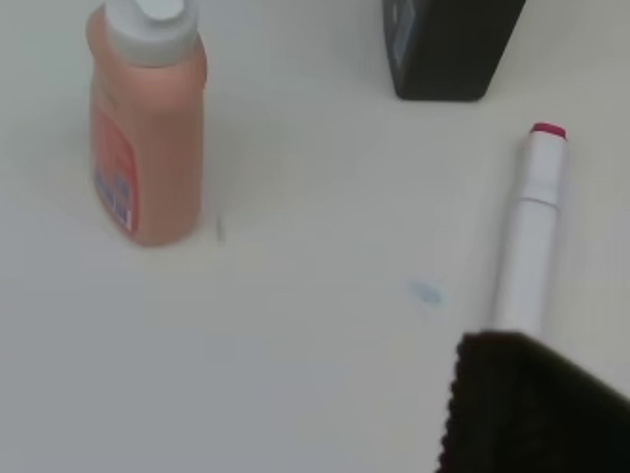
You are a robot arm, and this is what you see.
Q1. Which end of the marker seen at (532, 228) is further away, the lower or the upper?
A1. upper

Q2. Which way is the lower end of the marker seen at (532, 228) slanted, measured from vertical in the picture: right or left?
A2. left

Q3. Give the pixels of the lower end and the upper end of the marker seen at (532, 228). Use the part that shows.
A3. (516, 334) and (549, 124)

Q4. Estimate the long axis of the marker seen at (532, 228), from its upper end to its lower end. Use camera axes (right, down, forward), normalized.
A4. [-0.24, 0.84, -0.49]

